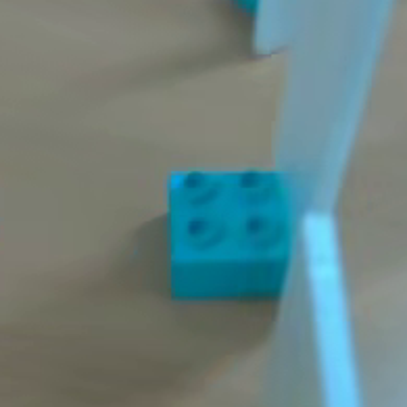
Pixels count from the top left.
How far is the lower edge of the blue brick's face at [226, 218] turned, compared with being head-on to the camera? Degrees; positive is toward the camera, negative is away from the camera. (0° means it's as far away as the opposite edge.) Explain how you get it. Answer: Normal (right, down, forward): [0.05, -0.53, -0.84]
Result: 31
